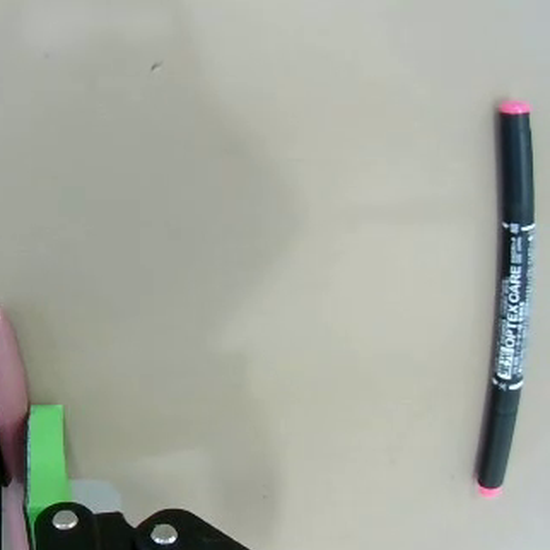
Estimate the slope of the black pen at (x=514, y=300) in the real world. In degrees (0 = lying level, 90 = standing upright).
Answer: 0°
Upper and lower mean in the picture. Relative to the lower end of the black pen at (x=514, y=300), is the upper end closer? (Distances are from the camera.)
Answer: Yep
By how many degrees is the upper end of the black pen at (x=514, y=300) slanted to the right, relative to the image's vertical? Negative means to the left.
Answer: 4
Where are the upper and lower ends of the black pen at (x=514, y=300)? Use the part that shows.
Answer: (x=512, y=101) and (x=484, y=497)
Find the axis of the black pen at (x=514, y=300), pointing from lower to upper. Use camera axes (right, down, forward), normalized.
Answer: x=-0.10, y=-0.92, z=-0.38
